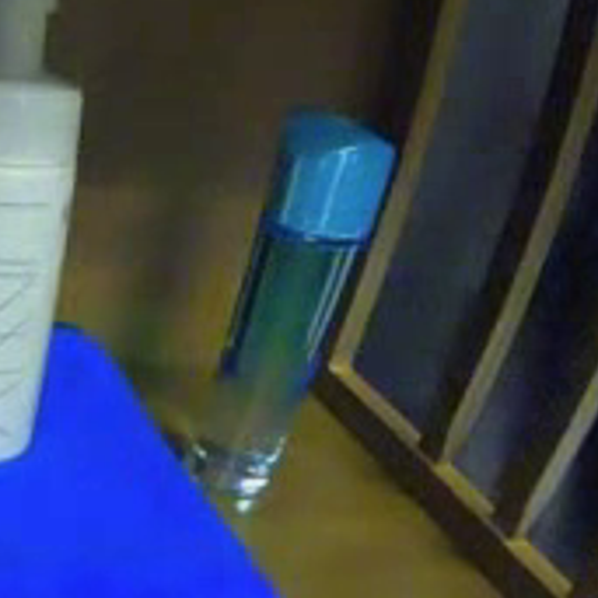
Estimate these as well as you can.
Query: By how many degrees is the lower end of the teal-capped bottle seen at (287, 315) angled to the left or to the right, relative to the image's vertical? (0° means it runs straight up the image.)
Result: 20° to the left
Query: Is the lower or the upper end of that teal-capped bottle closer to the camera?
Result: The upper end
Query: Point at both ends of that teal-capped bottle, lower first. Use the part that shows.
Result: (210, 507) and (349, 120)
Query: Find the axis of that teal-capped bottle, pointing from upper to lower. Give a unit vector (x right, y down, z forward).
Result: x=-0.28, y=0.86, z=0.43
